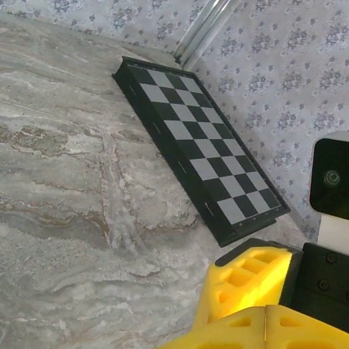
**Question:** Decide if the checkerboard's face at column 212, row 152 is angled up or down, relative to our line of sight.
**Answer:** up

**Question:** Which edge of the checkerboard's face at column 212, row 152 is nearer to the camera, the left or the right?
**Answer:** left

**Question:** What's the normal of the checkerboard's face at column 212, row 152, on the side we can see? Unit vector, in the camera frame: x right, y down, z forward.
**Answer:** [0.52, -0.60, -0.61]

